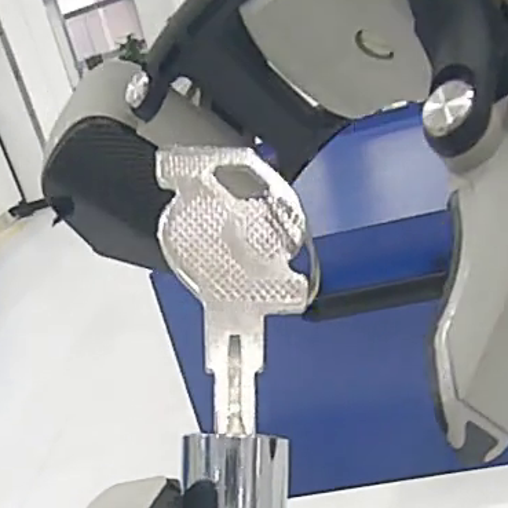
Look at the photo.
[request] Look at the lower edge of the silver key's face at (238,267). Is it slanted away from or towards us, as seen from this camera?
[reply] Towards.
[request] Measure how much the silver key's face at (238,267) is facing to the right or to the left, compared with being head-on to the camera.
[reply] 2 deg right.
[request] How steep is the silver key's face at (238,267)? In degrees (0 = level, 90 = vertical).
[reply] 68 deg.
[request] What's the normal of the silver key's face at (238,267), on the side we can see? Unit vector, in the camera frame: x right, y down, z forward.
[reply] (0.06, -0.16, -0.99)
